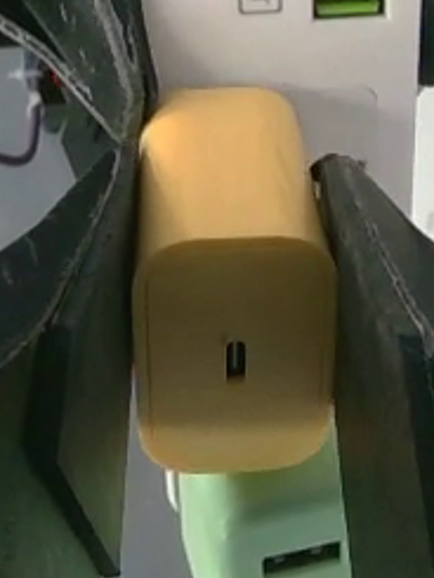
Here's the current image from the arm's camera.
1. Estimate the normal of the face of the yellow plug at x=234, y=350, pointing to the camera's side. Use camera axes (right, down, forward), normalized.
[0.02, 0.51, -0.86]
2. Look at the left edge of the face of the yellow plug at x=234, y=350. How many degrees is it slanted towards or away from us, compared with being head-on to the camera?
3 degrees towards us
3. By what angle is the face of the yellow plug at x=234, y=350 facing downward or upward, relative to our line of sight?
34 degrees downward
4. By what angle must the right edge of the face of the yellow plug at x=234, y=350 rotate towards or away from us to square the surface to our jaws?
turn it 3 degrees towards us
